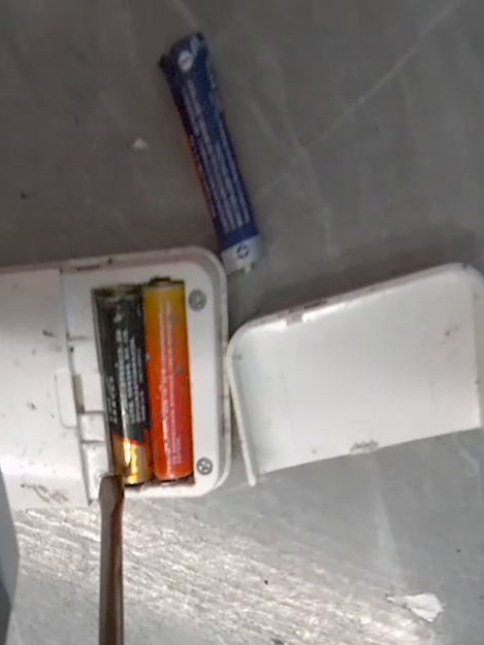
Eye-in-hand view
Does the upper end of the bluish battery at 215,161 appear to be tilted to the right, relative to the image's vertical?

no

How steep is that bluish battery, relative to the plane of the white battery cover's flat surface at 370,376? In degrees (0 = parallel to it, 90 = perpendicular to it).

2 deg

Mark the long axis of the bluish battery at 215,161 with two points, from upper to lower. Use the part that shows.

179,39 and 248,269

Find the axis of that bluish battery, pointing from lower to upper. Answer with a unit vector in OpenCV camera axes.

(-0.35, -0.93, -0.09)

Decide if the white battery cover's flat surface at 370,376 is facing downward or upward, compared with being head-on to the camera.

downward

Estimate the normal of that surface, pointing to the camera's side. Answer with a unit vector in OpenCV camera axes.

(-0.07, 0.16, -0.99)

